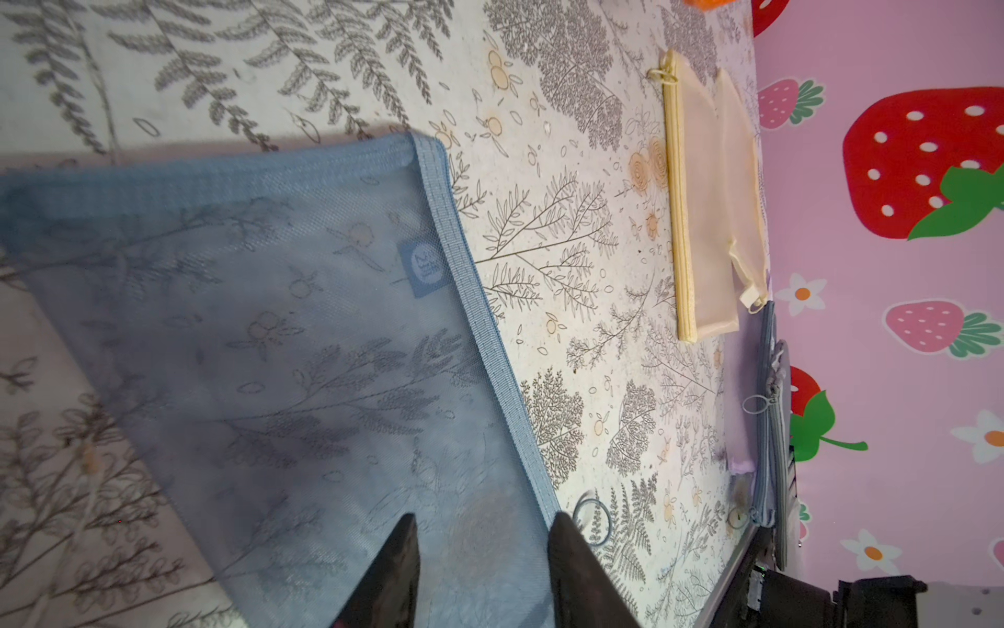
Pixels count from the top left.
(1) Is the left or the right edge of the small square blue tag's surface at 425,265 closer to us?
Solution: left
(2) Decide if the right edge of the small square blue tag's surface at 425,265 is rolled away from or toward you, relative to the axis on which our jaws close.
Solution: away
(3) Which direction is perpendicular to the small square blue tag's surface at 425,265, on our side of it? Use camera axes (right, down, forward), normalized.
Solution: (0.67, -0.07, -0.74)
